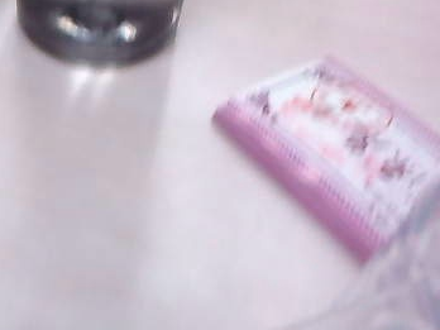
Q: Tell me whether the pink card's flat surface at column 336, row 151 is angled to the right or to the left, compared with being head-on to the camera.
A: Right
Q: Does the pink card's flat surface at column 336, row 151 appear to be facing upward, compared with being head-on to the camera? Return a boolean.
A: True
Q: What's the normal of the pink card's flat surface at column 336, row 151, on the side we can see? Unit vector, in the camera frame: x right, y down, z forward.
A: (0.25, -0.67, -0.70)
